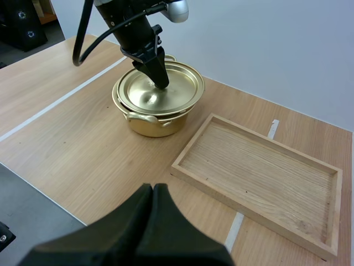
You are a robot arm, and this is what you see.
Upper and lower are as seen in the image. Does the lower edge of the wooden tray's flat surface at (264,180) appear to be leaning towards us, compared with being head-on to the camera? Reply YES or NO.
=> YES
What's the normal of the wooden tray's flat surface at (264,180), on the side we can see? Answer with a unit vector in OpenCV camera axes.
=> (0.05, -0.67, -0.74)
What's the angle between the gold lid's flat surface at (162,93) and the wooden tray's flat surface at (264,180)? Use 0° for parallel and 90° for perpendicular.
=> 2 degrees
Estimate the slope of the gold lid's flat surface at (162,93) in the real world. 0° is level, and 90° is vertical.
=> 1 degree
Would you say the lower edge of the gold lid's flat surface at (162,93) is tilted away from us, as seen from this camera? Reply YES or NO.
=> NO
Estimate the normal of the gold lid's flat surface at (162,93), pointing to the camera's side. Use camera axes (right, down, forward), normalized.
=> (0.02, -0.66, -0.75)
